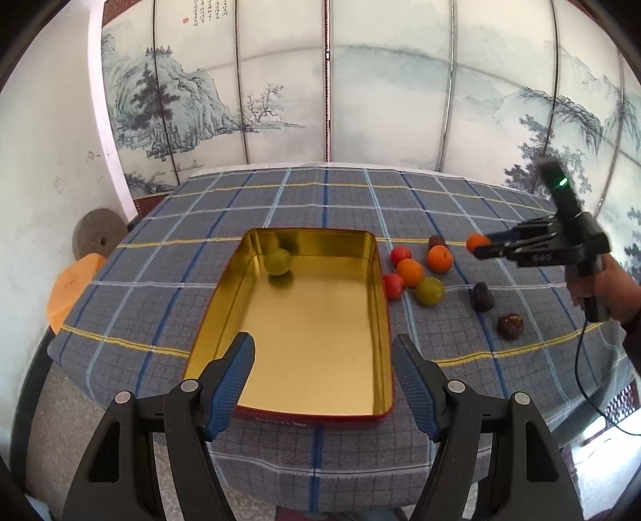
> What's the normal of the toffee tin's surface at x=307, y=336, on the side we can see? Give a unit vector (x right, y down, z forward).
[-0.01, -0.75, -0.66]
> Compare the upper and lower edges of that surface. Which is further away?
Upper.
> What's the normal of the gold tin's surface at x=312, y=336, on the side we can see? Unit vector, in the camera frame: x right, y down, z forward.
[-0.01, -0.75, -0.66]
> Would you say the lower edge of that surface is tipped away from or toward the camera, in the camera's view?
Toward.
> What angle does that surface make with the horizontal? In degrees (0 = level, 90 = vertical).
1 degree.
